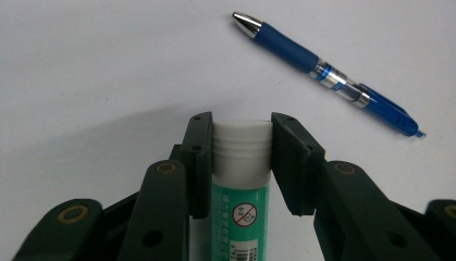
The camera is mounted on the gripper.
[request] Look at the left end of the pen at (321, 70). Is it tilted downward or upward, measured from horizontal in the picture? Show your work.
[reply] Ends: left (232, 16); right (425, 135)
Result: Up.
